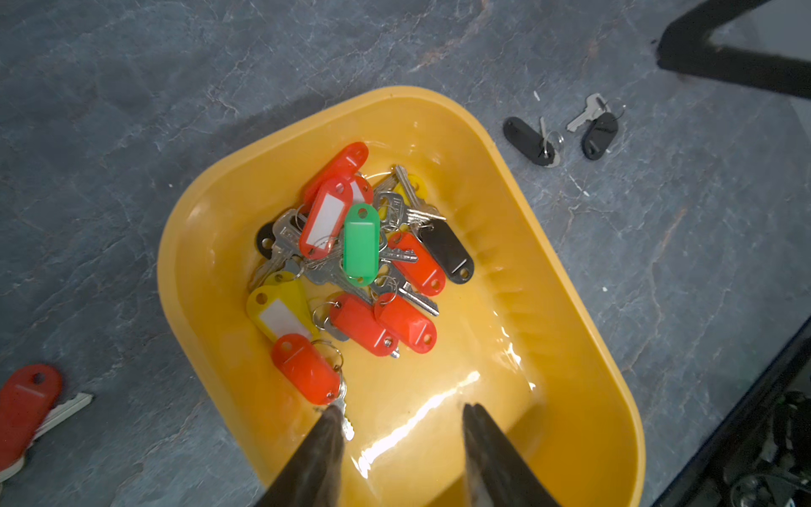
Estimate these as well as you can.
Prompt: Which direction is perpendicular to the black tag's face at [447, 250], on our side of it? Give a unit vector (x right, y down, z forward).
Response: (0.22, -0.03, -0.98)

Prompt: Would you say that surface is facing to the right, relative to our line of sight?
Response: Yes

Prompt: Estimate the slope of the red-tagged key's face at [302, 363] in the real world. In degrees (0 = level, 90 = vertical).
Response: 13 degrees

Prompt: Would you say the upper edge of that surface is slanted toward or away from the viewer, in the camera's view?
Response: Toward the viewer

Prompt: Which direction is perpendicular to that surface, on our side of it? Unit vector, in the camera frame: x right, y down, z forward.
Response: (0.18, 0.09, -0.98)

